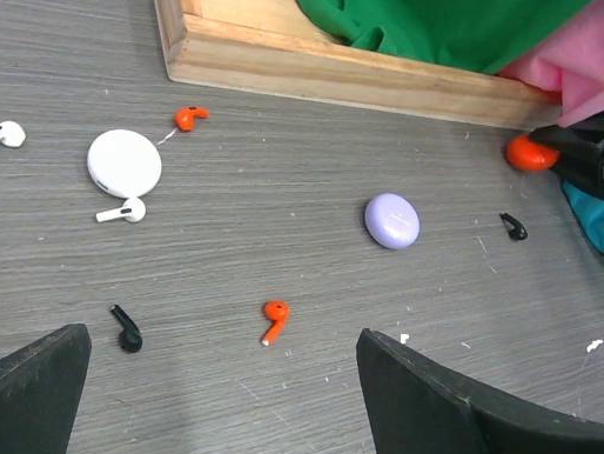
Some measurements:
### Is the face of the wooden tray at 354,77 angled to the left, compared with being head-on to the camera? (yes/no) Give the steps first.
Normal (right, down, forward): x=0.24, y=0.89, z=-0.39
Result: No

